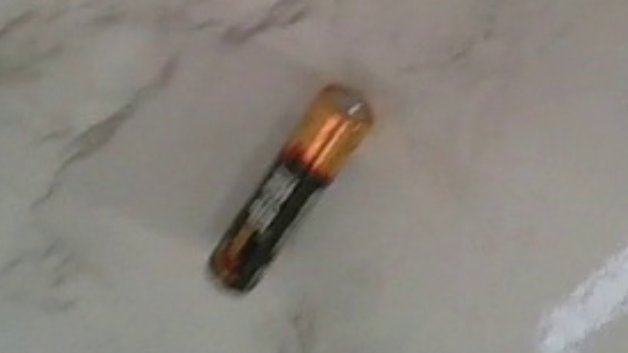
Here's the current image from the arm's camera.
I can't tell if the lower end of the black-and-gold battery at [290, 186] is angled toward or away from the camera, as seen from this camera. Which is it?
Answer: Away
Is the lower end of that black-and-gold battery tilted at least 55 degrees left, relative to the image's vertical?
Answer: No
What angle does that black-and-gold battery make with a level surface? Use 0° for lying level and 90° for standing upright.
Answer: 7 degrees
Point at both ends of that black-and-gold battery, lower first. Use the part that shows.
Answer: [220, 284] and [357, 91]
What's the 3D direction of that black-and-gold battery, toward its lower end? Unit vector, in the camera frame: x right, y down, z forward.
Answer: x=-0.52, y=0.73, z=0.44
